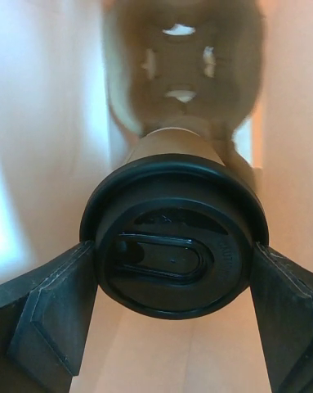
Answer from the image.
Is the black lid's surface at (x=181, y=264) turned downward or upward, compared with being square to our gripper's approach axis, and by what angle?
29° up
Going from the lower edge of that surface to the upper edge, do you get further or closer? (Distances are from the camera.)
closer
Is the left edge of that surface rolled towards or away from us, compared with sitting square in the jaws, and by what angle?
3° away
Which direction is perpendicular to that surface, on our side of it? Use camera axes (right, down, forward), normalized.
[-0.11, 0.35, -0.93]
